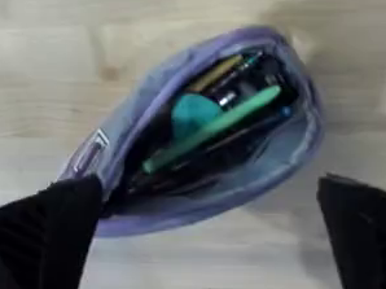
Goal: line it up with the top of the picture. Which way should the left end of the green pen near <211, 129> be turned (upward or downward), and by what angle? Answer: turn it 31 deg up
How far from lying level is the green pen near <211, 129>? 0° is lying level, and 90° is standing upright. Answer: 5 deg
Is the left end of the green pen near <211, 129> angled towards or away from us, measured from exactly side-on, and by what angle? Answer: 5 deg away
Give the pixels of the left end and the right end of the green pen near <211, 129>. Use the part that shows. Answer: <143, 170> and <280, 88>
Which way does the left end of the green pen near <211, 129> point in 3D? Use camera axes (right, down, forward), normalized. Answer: [-0.85, 0.51, 0.13]
